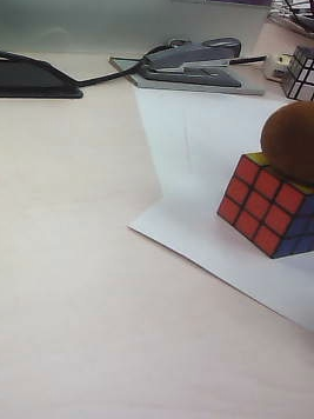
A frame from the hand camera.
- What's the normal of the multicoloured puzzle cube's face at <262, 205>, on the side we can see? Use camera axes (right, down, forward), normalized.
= x=-0.75, y=0.14, z=-0.65
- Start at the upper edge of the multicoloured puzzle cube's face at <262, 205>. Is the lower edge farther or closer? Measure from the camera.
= Farther
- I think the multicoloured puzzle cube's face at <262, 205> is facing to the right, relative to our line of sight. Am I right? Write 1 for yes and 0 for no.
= 0
